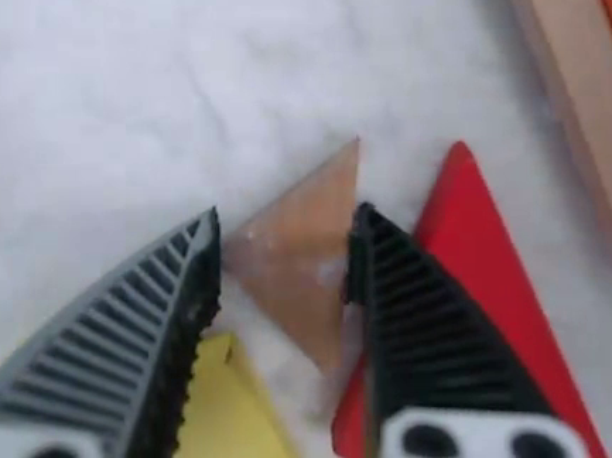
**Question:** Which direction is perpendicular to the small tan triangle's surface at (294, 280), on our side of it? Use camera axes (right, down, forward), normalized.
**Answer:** [0.04, 0.44, -0.90]

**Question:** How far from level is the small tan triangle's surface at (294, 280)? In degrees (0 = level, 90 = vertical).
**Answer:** 2 degrees

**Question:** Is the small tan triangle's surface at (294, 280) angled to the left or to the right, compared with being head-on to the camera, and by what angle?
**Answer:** right by 1 degree

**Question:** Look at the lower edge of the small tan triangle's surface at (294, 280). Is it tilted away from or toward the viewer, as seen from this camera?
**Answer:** away

